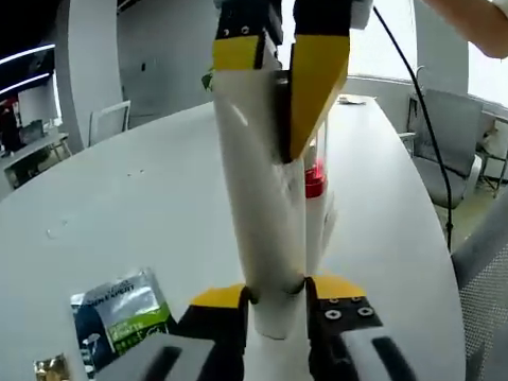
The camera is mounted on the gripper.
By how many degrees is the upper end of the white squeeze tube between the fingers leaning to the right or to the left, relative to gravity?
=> 5° left.
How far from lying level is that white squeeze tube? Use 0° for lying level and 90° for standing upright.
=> 84°.
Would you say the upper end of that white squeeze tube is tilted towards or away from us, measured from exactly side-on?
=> Towards.
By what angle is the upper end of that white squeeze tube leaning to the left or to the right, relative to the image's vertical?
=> 10° left.
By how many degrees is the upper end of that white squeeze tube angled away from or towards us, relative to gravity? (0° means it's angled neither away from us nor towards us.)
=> 4° away.
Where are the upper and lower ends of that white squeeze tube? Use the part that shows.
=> (241, 67) and (287, 338)
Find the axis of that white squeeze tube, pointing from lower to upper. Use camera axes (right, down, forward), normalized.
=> (-0.16, -0.88, -0.44)
